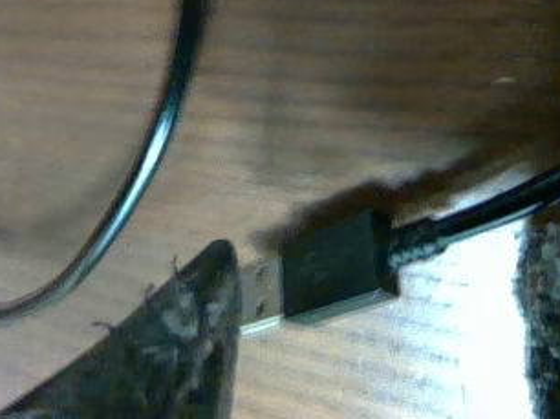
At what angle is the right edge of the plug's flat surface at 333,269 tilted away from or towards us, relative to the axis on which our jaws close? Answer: Towards by 33°.
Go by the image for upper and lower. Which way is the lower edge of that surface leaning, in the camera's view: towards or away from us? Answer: Towards.
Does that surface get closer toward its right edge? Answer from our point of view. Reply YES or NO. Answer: YES
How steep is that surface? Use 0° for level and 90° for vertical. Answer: 45°.
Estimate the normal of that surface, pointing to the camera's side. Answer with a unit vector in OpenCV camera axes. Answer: (-0.66, -0.23, -0.72)
